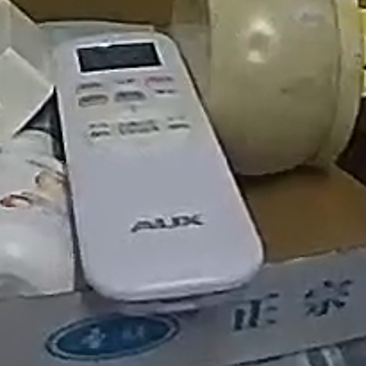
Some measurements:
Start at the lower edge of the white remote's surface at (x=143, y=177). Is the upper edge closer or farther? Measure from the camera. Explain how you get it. Normal (right, down, forward): [-0.02, -0.86, -0.51]
Result: Farther.
